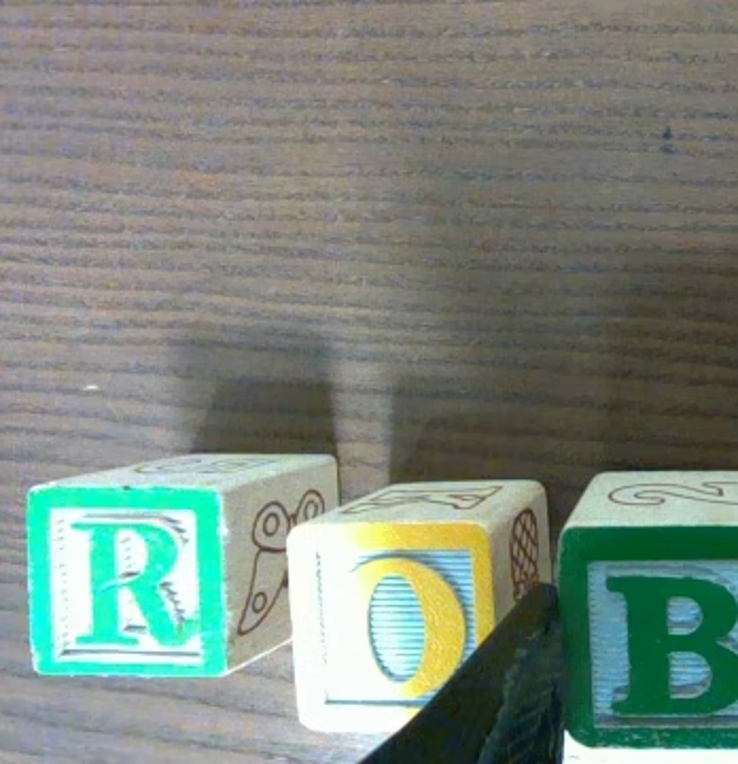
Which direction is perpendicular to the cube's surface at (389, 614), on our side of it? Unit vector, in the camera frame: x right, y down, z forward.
[-0.45, 0.03, -0.89]
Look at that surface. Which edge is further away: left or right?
The left edge.
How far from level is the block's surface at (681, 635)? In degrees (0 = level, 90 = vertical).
5°.
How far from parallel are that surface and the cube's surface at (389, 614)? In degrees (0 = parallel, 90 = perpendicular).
4°.
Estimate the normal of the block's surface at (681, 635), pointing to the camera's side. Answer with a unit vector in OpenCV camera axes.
[-0.45, -0.04, -0.89]
